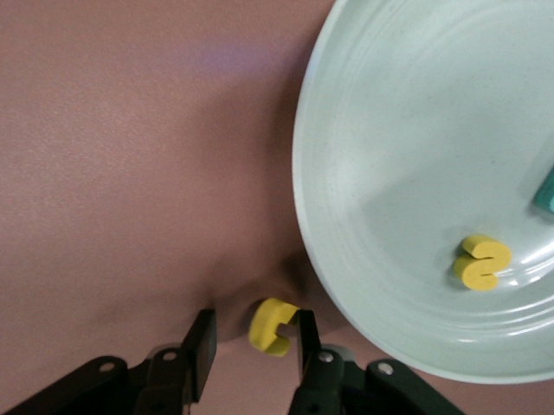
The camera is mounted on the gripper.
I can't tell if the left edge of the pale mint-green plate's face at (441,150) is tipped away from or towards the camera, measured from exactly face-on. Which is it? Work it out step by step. Normal (right, down, forward): (0.07, 0.24, -0.97)
Result: towards
